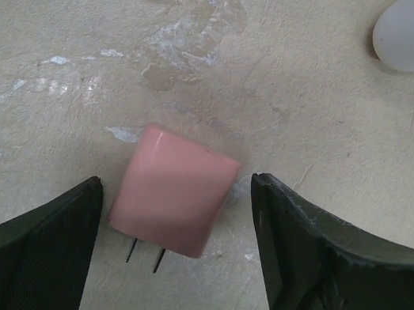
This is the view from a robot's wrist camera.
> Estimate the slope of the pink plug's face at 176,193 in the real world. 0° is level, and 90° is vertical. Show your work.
Normal (right, down, forward): [0.15, 0.16, -0.98]
Up: [0.18, 0.16, -0.97]
Result: 2°.
